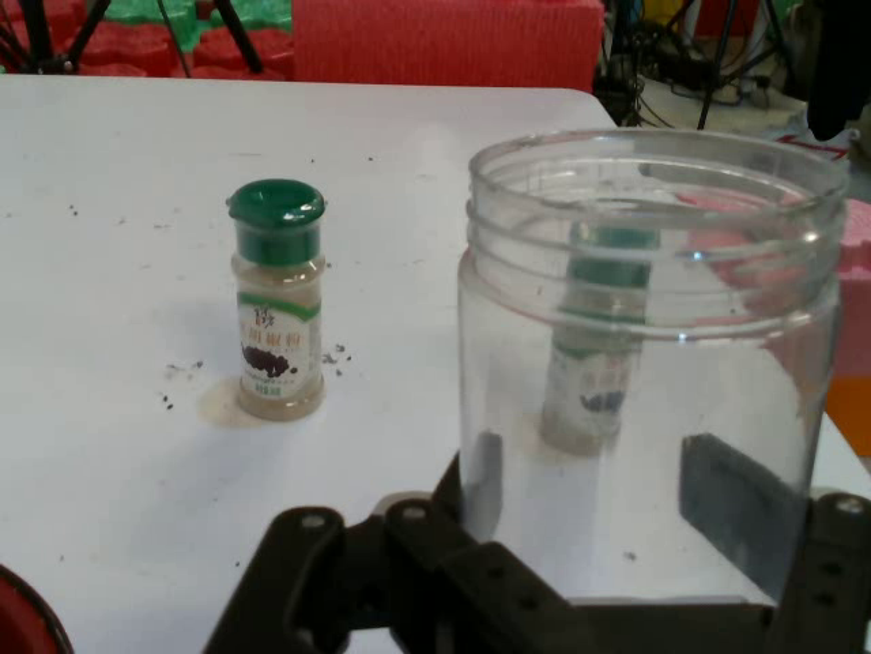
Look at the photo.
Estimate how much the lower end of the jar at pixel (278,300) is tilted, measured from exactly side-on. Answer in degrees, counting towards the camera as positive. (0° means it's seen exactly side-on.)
-32
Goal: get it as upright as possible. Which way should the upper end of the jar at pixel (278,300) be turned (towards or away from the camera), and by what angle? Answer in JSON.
{"turn": "towards", "degrees": 1}
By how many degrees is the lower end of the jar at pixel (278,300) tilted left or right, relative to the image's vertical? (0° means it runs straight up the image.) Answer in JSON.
{"direction": "right", "degrees": 3}
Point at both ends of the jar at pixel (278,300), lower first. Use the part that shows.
(284,419) and (273,180)
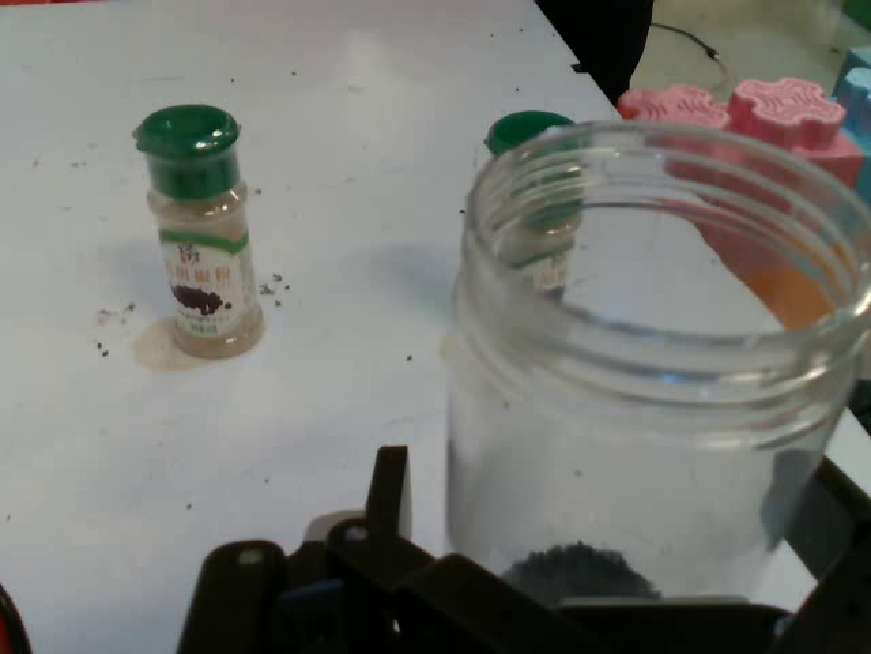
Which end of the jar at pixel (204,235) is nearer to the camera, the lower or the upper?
the upper end
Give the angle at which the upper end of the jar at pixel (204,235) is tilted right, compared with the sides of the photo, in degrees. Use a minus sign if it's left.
-10
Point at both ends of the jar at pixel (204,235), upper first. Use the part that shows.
(181,106) and (226,357)
